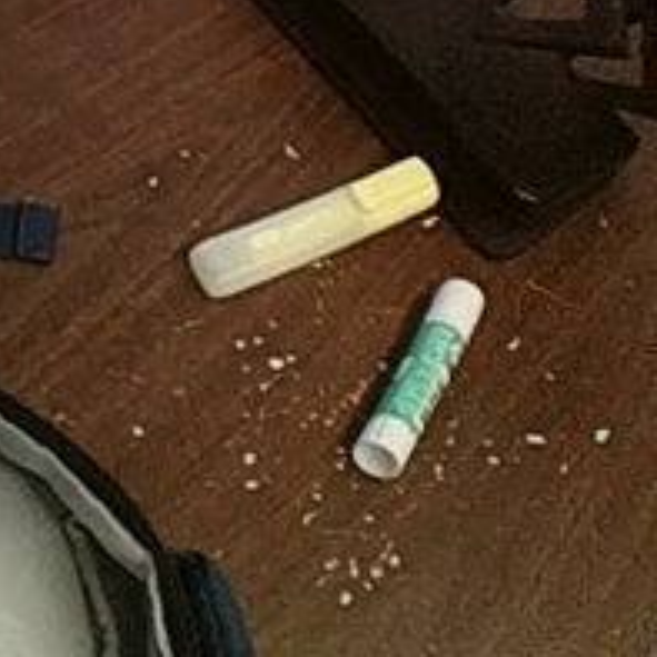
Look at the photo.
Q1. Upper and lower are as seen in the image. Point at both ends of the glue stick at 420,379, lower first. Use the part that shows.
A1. 367,474 and 468,281

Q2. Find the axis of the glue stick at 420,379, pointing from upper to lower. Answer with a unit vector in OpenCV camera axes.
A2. x=-0.41, y=0.67, z=-0.62

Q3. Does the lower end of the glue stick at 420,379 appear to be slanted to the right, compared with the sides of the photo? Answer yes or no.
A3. no

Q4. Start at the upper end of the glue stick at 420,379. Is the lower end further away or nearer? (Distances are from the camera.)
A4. nearer

